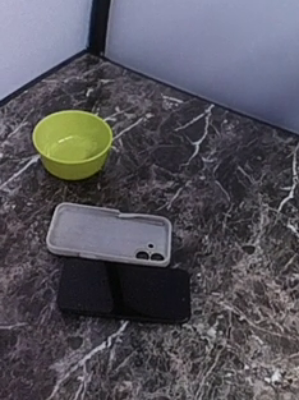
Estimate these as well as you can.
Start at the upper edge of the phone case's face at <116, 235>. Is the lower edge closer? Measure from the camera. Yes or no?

yes

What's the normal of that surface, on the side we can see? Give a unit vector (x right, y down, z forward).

x=0.06, y=-0.69, z=-0.72

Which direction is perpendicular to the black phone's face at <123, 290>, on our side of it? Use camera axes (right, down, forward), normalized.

x=0.03, y=-0.72, z=-0.70

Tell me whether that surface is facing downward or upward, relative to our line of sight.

upward

